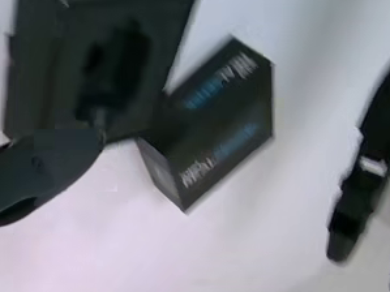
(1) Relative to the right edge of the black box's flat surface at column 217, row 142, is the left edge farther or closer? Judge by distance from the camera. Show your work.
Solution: Normal (right, down, forward): (0.65, 0.57, -0.50)
Result: Closer.
